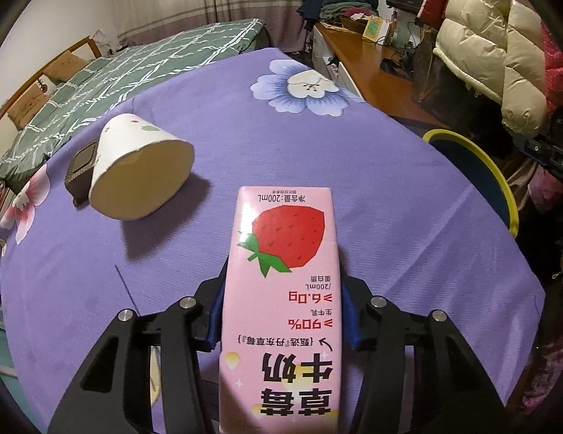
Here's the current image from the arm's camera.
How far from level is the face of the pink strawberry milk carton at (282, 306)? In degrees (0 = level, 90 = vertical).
0°
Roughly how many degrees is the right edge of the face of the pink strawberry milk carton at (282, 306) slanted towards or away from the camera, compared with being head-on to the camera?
0°
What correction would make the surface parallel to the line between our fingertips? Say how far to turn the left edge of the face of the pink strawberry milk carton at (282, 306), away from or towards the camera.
turn it towards the camera by 2°
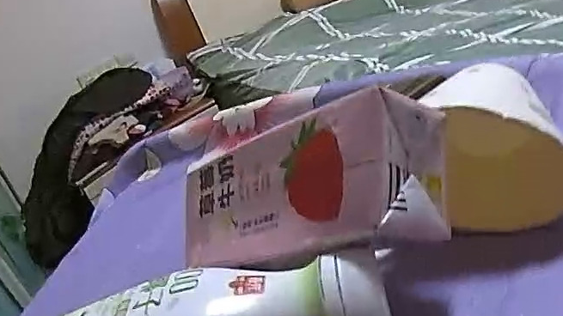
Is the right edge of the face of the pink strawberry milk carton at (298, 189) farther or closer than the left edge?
closer
